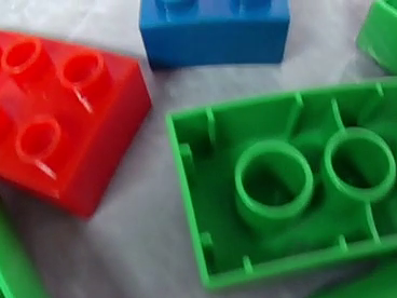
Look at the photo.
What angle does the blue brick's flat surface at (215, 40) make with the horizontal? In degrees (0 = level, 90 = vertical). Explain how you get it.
Normal (right, down, forward): (0.03, 0.93, -0.37)
Up: (-0.07, -0.40, -0.91)
Result: 88 degrees
